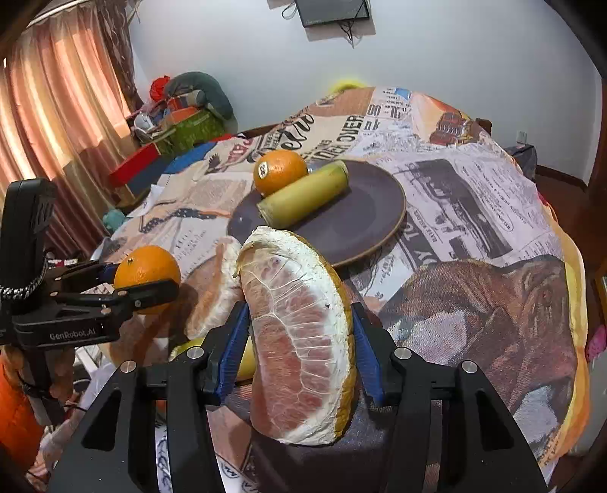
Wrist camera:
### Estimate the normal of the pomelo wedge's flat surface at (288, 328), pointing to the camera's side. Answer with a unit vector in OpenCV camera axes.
x=-0.35, y=-0.31, z=-0.88

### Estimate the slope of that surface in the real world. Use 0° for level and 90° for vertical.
27 degrees.

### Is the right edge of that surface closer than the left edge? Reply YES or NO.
YES

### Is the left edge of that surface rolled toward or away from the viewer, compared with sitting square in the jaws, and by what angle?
23 degrees away.

